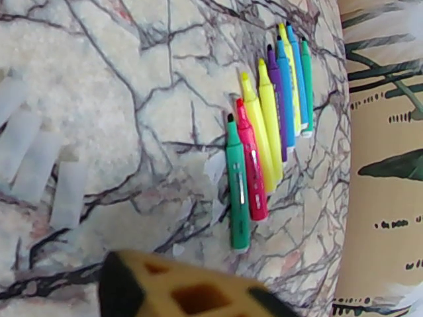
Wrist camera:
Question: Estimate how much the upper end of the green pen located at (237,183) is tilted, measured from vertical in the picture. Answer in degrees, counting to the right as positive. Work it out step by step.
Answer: Ends: upper (230,114); lower (240,253)
Result: -4

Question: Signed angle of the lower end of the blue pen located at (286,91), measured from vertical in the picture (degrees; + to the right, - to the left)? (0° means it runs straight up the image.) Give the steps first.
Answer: Ends: lower (289,146); upper (279,36)
Result: 5

